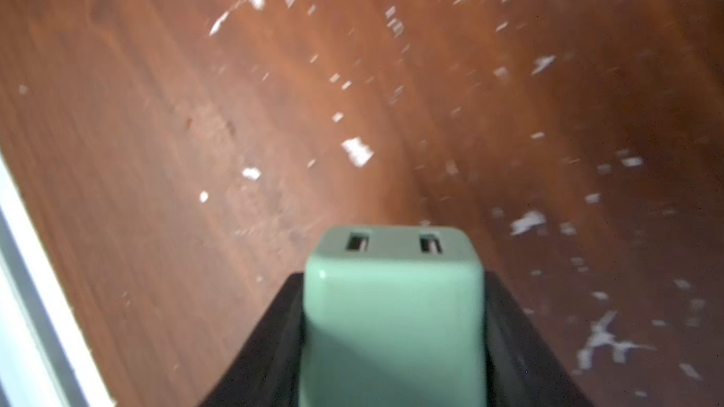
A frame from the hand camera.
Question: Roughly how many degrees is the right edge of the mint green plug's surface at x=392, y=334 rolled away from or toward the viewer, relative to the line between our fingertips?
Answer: 0°.

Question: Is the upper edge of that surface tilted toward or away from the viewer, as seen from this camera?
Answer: Toward.

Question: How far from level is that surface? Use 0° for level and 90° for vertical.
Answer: 2°.

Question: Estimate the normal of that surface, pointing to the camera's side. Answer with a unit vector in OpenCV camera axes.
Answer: [-0.03, 0.21, -0.98]

